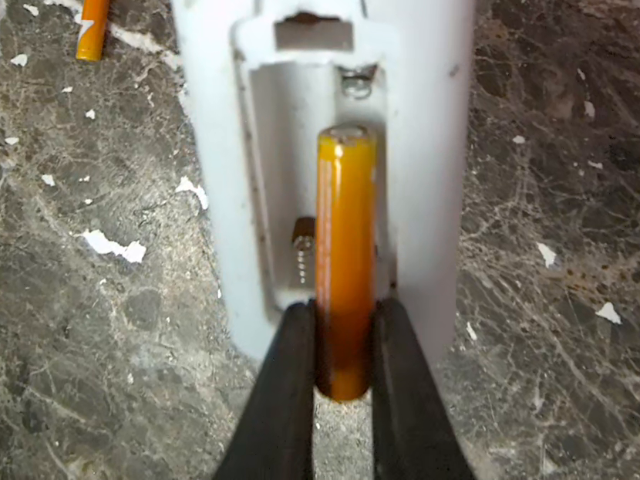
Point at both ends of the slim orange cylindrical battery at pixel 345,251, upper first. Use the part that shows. 345,125 and 344,401
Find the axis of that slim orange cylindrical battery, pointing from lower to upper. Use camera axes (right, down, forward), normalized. [-0.01, -0.87, -0.49]
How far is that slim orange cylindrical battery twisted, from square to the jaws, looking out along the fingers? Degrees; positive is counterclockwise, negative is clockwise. 0
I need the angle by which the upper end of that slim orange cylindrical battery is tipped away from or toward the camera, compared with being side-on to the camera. 32° toward.
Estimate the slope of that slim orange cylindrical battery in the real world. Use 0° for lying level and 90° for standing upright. 16°.
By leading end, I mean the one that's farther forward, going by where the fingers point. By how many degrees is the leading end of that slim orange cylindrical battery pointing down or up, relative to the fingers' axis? 72° up.
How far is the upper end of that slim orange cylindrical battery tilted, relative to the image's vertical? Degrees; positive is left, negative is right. 0
